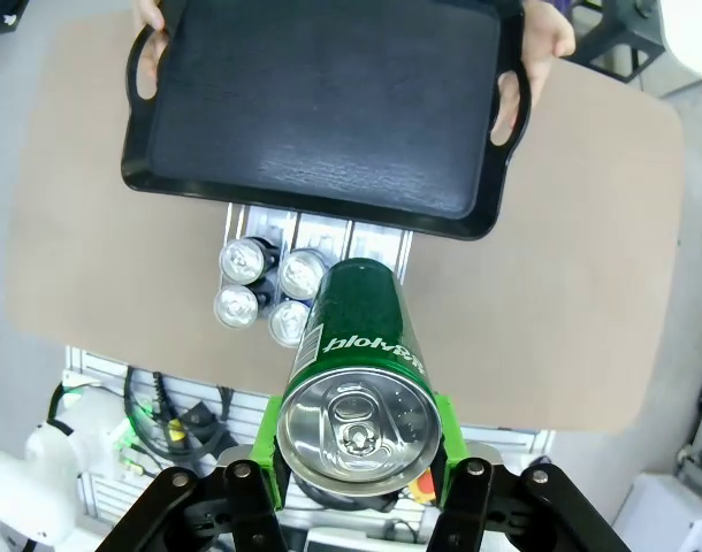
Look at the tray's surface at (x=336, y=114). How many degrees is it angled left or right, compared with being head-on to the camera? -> Left by 3 deg
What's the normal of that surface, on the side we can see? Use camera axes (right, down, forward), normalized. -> (-0.02, 0.17, -0.98)
